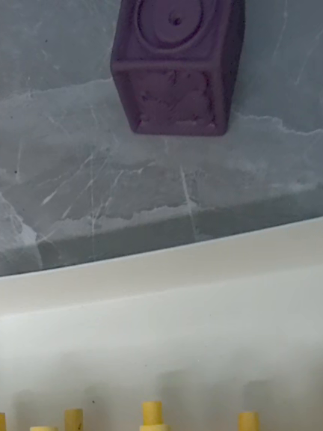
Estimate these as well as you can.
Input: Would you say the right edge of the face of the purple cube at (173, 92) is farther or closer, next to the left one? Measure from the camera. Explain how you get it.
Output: Normal (right, down, forward): (-0.18, 0.90, -0.39)
Result: closer
